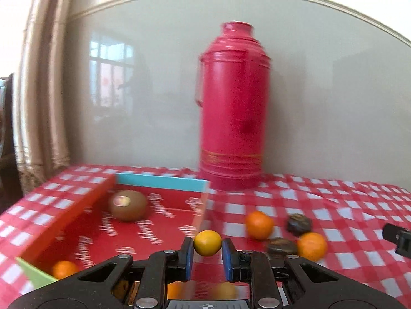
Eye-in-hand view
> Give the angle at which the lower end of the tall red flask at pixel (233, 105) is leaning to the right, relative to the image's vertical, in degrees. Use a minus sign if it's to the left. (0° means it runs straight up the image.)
-2
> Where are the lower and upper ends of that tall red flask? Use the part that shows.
(229, 190) and (235, 21)
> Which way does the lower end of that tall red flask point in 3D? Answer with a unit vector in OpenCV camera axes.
x=-0.01, y=0.96, z=0.28
